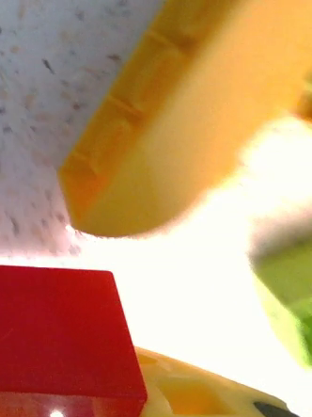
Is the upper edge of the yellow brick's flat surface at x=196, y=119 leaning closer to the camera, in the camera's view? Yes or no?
yes
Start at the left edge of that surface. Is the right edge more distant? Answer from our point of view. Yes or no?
yes
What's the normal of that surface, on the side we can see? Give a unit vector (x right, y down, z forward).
x=0.28, y=0.47, z=-0.84
